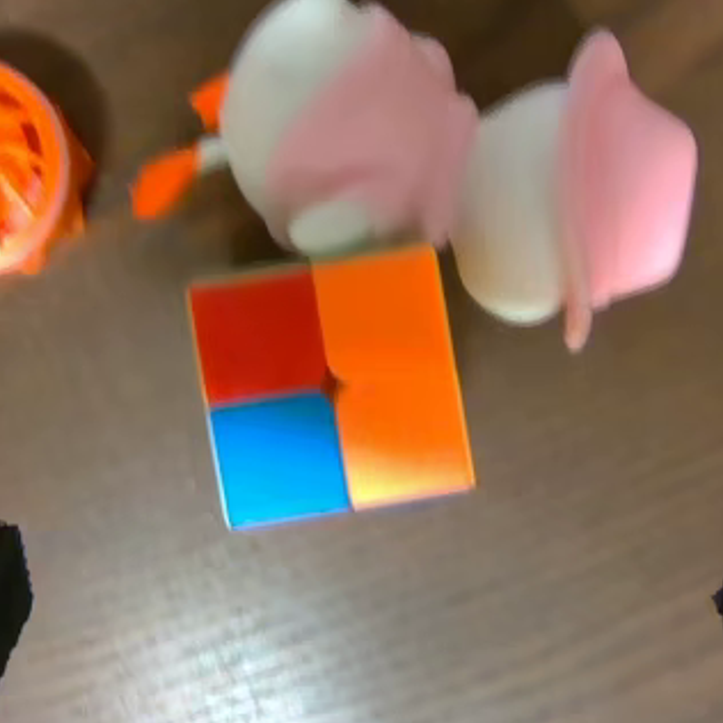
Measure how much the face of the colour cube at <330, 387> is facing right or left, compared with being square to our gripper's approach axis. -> 1 degree right
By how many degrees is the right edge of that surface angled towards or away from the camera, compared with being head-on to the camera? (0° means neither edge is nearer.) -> 3 degrees towards
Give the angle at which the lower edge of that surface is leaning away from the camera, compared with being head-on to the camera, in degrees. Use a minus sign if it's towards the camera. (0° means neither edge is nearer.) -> 5
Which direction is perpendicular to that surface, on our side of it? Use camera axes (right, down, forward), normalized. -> x=-0.01, y=0.05, z=-1.00
